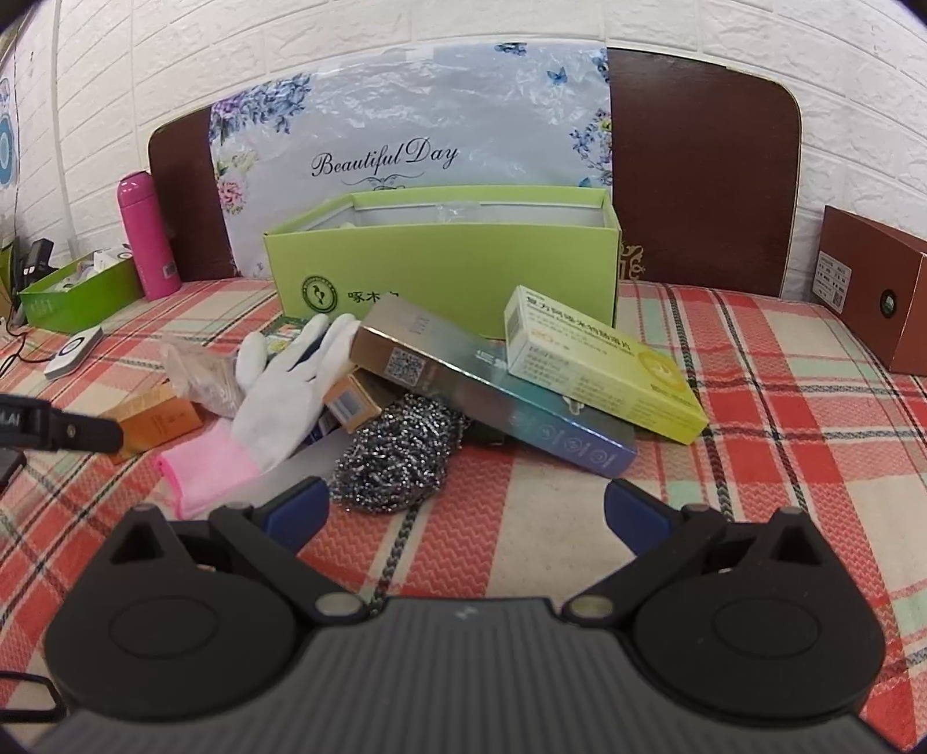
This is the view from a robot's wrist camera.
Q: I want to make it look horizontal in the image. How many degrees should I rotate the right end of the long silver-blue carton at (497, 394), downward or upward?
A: turn it up by 29°
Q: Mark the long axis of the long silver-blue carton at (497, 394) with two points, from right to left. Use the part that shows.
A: (630, 467) and (363, 320)
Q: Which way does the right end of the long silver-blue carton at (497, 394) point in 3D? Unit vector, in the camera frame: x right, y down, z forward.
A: [0.88, 0.48, 0.03]
